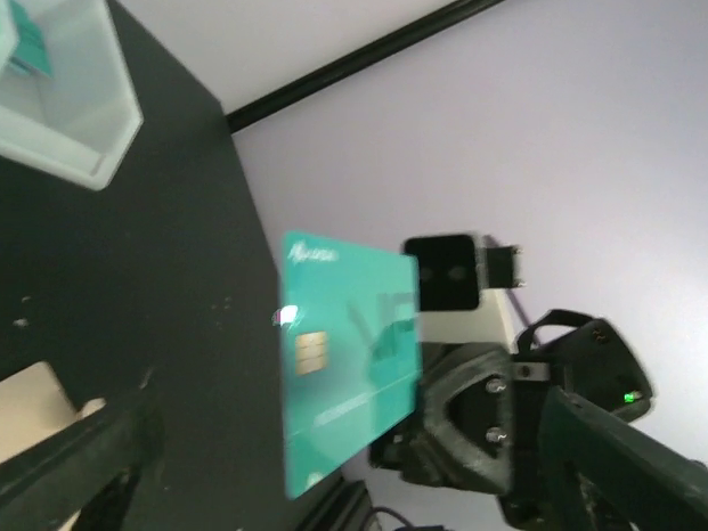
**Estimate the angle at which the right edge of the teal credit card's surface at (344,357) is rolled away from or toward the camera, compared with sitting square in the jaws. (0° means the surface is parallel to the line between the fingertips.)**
Away by 64 degrees.

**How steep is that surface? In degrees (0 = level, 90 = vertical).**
25 degrees.

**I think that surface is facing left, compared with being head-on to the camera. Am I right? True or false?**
False.

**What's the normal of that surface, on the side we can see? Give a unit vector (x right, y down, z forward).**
x=0.90, y=-0.06, z=-0.43

